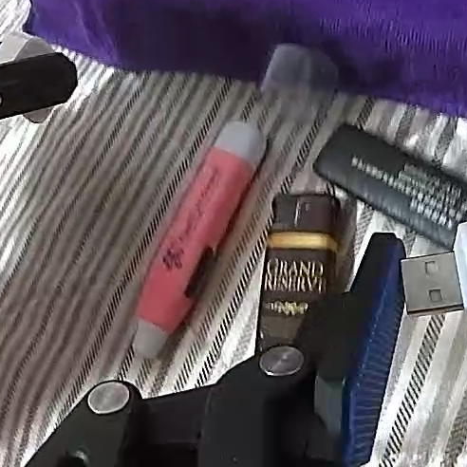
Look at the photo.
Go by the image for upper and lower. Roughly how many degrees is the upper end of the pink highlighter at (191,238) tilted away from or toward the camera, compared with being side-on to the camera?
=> 7° away.
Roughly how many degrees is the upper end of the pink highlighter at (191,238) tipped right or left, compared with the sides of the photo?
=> 24° right.
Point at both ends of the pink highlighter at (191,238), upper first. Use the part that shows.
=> (246,122) and (143,356)
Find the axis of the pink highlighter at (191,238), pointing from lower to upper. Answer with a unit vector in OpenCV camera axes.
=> (0.41, -0.90, 0.16)
